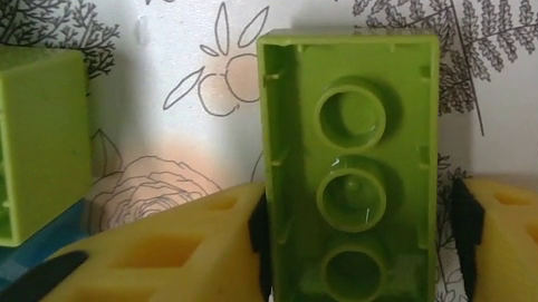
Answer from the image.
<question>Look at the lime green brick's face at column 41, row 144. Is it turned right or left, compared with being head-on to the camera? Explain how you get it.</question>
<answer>Normal (right, down, forward): [0.96, 0.03, -0.29]
Result: Right</answer>
